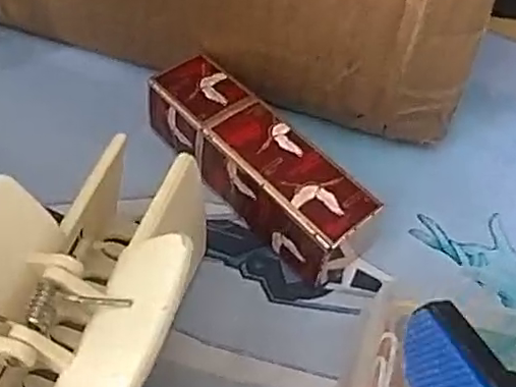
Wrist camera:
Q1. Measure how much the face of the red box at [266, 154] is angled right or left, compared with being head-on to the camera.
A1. 7 deg right.

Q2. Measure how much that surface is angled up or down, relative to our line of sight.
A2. 40 deg up.

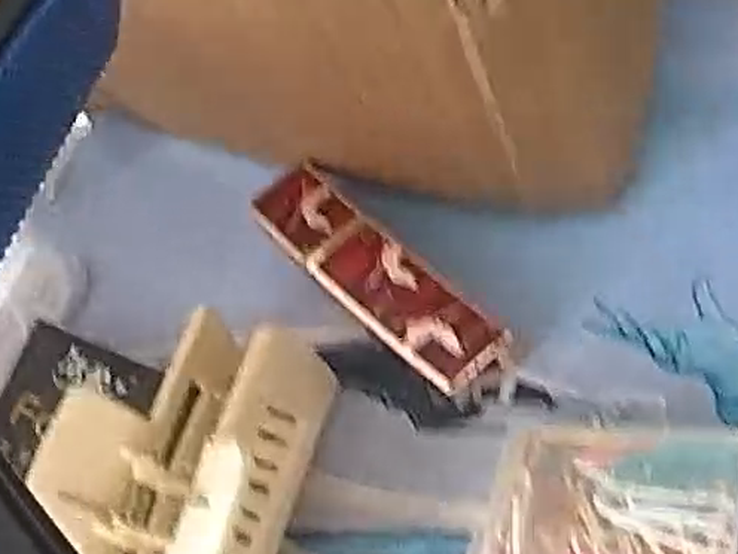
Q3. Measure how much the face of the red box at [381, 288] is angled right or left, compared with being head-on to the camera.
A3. 16 deg left.

